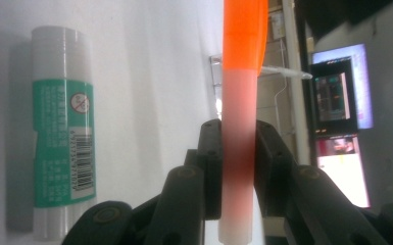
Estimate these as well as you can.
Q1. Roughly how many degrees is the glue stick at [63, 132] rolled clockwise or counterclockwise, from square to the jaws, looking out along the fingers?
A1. 5 degrees counterclockwise

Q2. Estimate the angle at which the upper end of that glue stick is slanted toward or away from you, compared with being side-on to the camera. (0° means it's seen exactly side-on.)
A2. 5 degrees away from me

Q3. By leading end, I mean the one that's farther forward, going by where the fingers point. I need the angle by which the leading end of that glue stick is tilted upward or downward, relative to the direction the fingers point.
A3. 68 degrees upward

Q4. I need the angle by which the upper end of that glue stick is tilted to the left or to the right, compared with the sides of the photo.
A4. 1 degree to the left

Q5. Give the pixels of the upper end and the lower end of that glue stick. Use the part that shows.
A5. [61, 26] and [65, 239]

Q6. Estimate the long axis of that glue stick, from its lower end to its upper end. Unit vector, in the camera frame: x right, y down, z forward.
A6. [-0.06, -0.99, 0.08]

